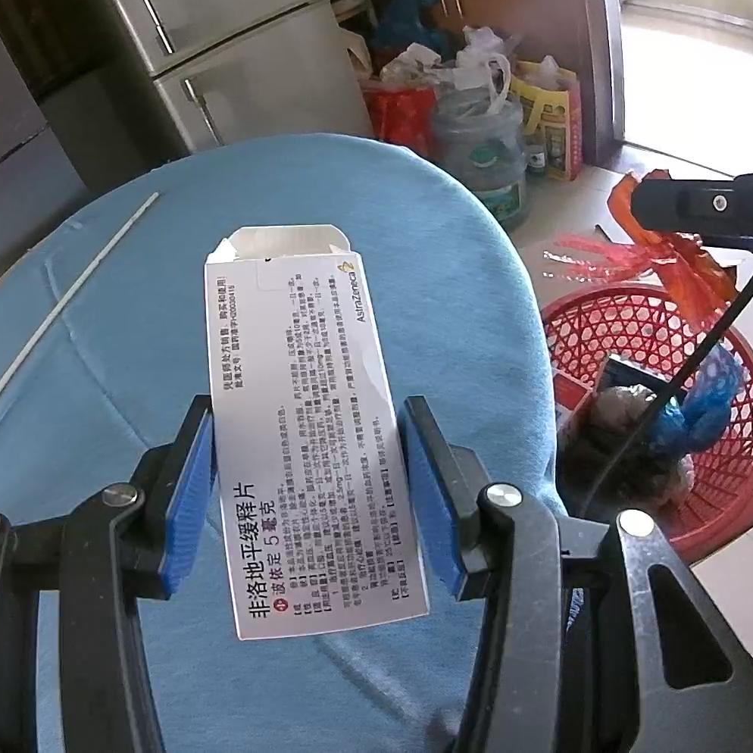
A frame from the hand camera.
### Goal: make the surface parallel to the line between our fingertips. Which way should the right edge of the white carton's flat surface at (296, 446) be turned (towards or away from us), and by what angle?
Turn it 3 degrees towards us

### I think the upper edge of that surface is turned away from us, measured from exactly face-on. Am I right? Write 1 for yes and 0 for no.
1

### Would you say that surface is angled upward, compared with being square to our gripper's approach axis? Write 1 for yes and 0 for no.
1

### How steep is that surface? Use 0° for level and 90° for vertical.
29 degrees

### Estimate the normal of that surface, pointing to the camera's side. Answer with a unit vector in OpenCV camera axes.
x=0.20, y=-0.31, z=-0.93

